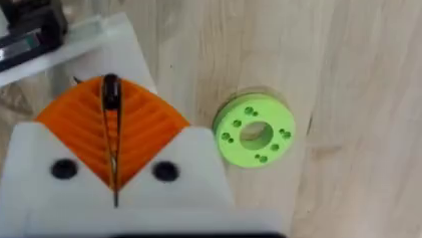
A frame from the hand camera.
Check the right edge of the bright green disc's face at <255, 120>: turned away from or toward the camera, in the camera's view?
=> away
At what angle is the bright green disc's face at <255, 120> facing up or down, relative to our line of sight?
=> down by 30 deg
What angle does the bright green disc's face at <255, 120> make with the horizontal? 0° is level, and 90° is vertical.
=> 1 deg
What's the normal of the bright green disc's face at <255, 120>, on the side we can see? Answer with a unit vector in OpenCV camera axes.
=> (0.28, 0.46, -0.84)
